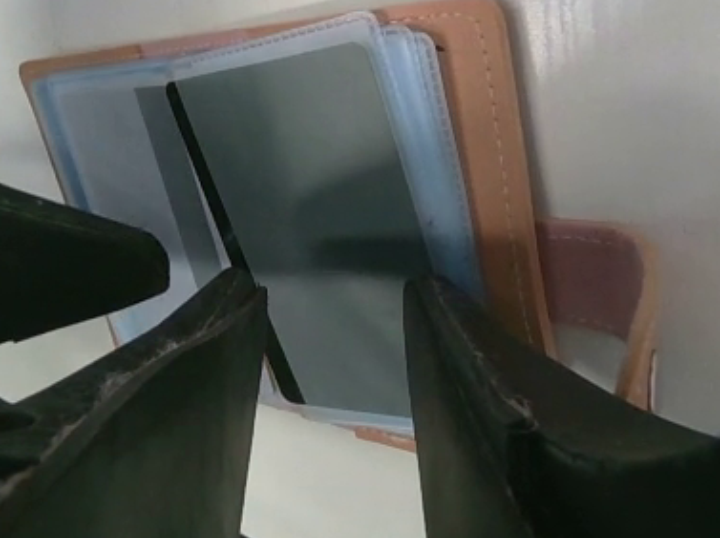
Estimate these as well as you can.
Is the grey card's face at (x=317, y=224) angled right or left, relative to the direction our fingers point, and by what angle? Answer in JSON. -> {"direction": "left", "degrees": 38}
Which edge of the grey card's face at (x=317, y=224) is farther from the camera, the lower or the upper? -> The lower edge.
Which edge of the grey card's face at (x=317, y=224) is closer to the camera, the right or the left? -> The right edge.
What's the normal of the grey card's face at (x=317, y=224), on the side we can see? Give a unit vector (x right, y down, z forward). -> [-0.58, 0.43, -0.69]
